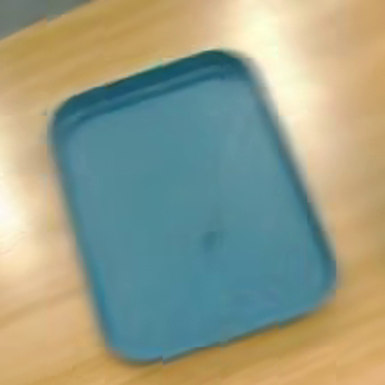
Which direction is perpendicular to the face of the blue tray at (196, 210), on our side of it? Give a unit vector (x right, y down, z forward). x=-0.17, y=-0.63, z=-0.75
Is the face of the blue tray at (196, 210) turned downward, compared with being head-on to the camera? No.
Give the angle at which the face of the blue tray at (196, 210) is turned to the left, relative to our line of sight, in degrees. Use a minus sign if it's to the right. 12
